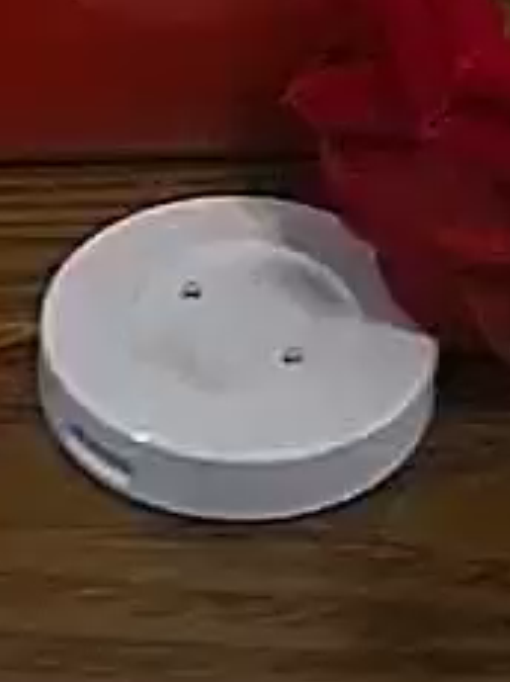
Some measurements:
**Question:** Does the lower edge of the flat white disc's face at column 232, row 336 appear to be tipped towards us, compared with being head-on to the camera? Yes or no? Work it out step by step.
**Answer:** Normal (right, down, forward): [0.04, -0.73, -0.69]
Result: yes

